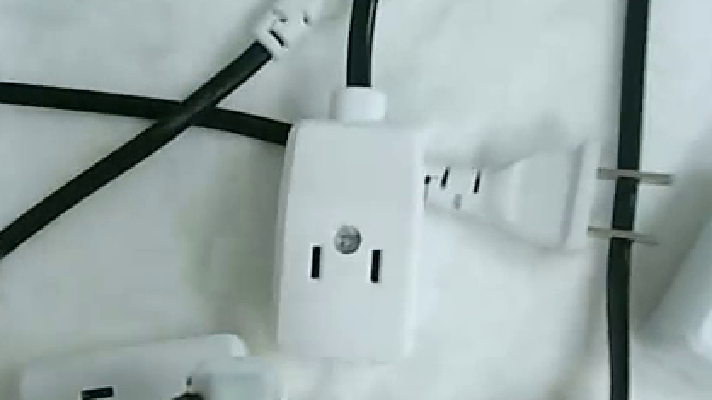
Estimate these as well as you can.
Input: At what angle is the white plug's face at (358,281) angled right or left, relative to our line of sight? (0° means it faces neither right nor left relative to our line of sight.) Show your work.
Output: Normal (right, down, forward): x=0.01, y=-0.16, z=-0.99
Result: Right by 1°
